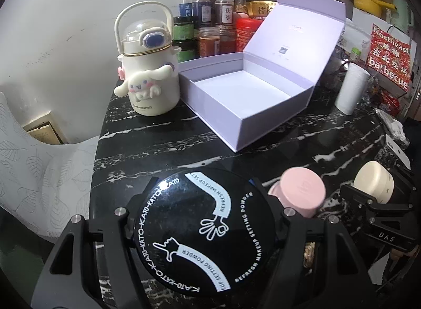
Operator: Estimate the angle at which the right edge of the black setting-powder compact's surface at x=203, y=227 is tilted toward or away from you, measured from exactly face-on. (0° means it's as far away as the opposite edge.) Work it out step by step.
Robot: Normal (right, down, forward): (0.01, -0.57, -0.82)
Result: 2 degrees toward me
